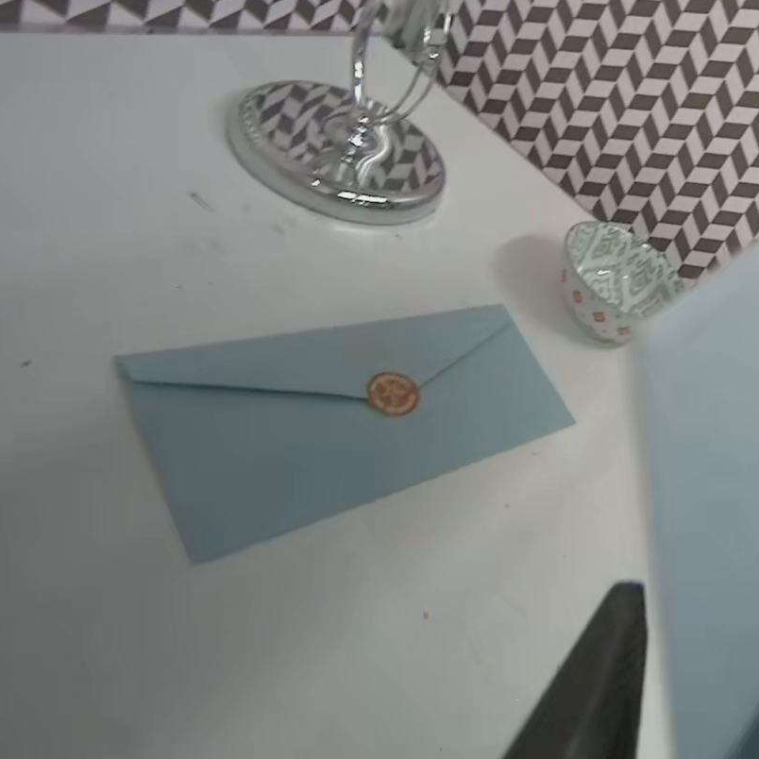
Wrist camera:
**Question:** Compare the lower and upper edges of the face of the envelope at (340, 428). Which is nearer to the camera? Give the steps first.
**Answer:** Normal (right, down, forward): [0.29, -0.60, -0.74]
Result: The lower edge.

